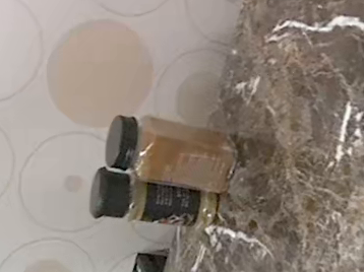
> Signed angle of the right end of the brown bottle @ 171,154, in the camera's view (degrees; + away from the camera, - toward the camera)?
18
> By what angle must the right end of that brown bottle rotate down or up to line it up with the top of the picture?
Turn it 11° up.
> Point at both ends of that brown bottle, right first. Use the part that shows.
233,166 and 106,141
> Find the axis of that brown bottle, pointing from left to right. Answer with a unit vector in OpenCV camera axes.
x=0.93, y=0.19, z=0.32
